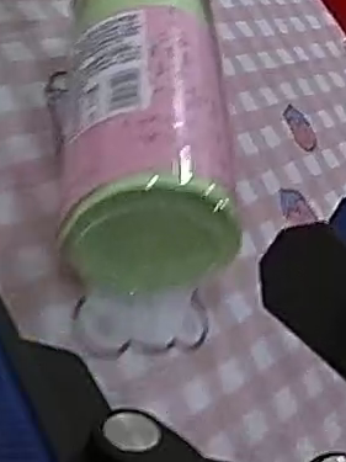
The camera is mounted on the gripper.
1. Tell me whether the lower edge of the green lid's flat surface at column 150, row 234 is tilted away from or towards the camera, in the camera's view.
away from the camera
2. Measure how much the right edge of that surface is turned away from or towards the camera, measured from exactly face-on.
6 degrees away from the camera
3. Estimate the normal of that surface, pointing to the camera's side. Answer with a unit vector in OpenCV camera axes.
[0.08, 0.78, -0.61]
